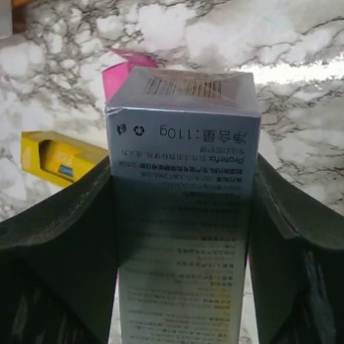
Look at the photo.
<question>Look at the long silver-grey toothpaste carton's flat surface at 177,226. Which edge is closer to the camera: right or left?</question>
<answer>right</answer>
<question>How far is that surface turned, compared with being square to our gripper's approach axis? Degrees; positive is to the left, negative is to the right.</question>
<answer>5</answer>
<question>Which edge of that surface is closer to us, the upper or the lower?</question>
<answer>upper</answer>
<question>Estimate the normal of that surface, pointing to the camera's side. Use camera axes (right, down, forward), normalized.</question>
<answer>[-0.14, 0.51, -0.85]</answer>
